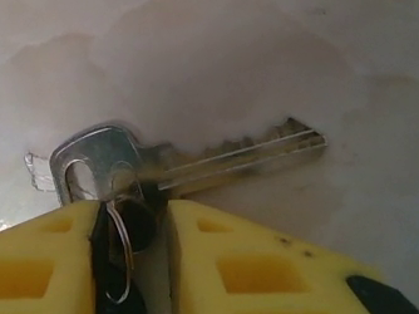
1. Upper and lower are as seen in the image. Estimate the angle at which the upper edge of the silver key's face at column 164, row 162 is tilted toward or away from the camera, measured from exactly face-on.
Toward by 13 deg
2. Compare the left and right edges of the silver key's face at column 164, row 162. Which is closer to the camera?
Right
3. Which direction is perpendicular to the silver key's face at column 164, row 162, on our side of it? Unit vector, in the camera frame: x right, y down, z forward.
(-0.18, 0.21, -0.96)
